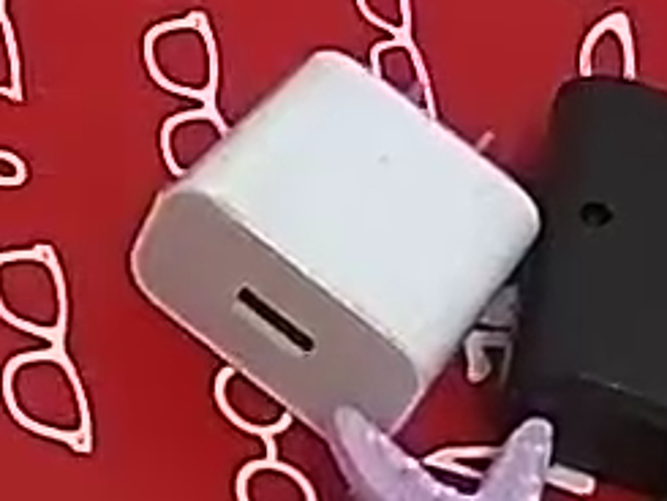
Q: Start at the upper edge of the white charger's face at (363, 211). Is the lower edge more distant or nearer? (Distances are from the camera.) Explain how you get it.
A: Normal (right, down, forward): (0.39, -0.56, -0.73)
Result: nearer
